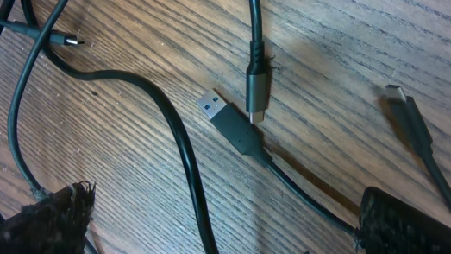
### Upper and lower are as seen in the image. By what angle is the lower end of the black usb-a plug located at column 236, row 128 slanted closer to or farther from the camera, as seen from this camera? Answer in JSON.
{"direction": "closer", "degrees": 4}

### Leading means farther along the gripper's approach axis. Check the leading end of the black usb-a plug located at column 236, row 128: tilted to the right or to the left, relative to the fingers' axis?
Left.

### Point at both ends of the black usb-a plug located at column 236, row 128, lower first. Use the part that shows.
column 269, row 163 and column 204, row 94

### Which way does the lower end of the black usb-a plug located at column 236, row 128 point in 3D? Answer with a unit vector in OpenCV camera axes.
x=0.68, y=0.73, z=-0.10

